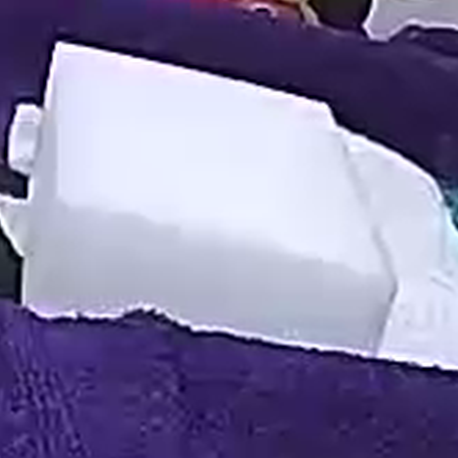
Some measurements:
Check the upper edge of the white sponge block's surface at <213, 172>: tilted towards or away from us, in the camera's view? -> away from us
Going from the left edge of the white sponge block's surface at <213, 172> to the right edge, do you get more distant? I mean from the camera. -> yes
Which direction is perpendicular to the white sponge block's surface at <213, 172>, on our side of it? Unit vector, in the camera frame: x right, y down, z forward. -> x=0.28, y=-0.88, z=-0.39
